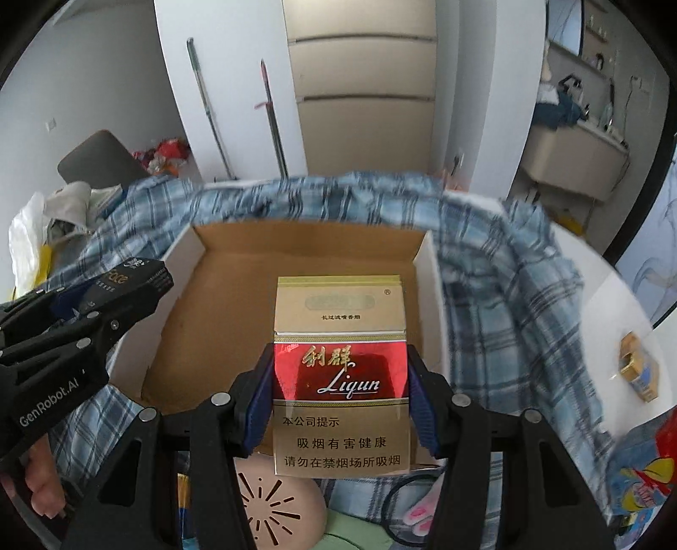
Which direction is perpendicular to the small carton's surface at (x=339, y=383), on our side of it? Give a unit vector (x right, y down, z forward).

x=-0.04, y=-0.39, z=-0.92

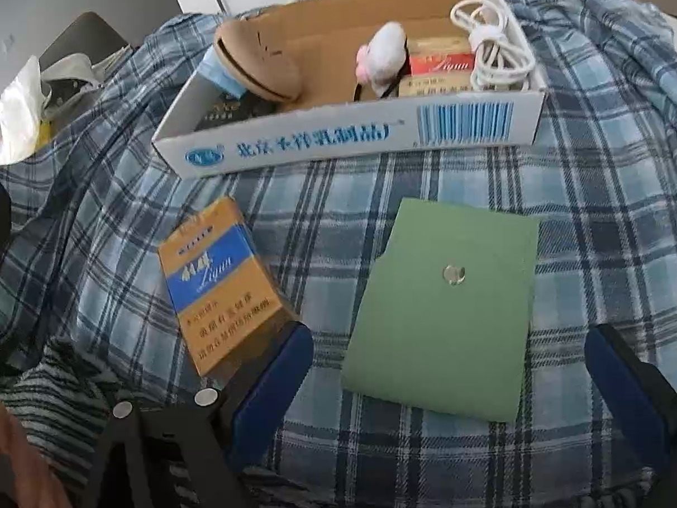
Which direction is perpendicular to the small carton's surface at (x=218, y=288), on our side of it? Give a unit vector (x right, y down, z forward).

x=-0.28, y=-0.50, z=-0.82

